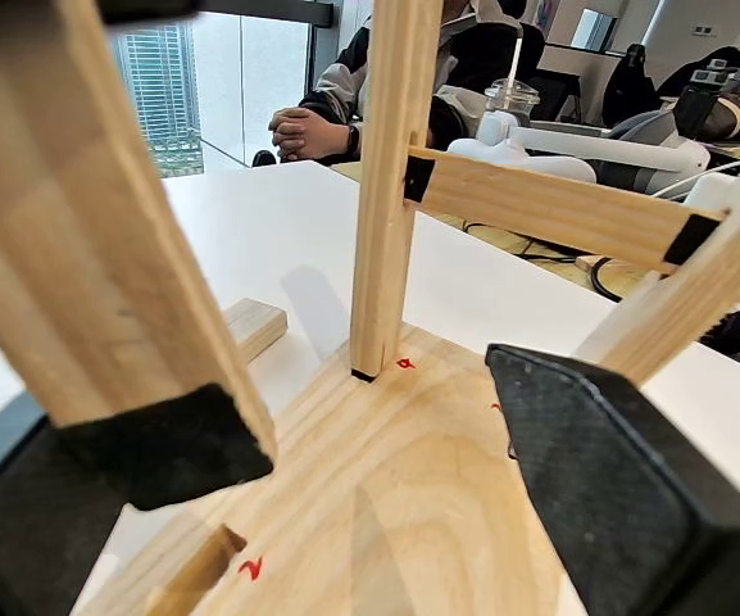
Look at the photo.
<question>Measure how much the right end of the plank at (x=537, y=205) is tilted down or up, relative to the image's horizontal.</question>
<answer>Down by 15 degrees</answer>
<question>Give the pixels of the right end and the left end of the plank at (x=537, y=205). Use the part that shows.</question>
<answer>(x=704, y=250) and (x=404, y=171)</answer>
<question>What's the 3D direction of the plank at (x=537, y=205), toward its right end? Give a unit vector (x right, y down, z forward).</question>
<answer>(0.89, 0.36, -0.29)</answer>
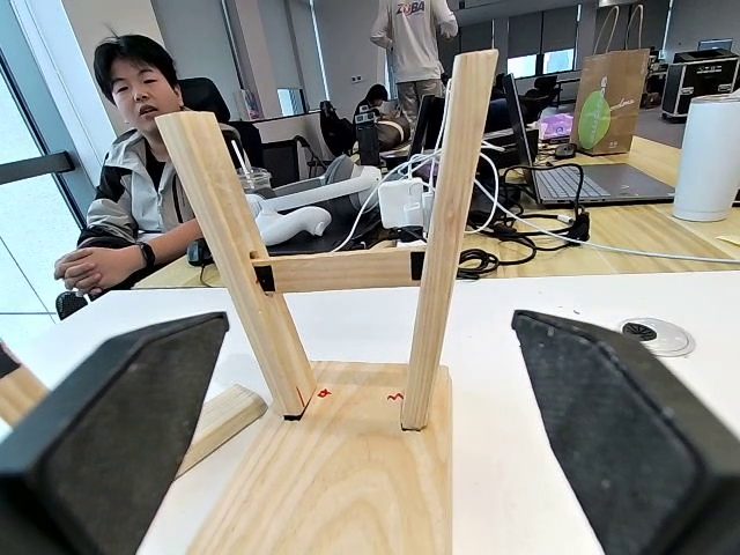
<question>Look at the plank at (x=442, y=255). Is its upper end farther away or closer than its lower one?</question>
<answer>Closer</answer>
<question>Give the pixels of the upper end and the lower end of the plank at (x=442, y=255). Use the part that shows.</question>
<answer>(x=478, y=49) and (x=412, y=430)</answer>
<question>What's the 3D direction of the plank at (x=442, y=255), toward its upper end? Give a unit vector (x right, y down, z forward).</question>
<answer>(0.09, -0.94, -0.32)</answer>
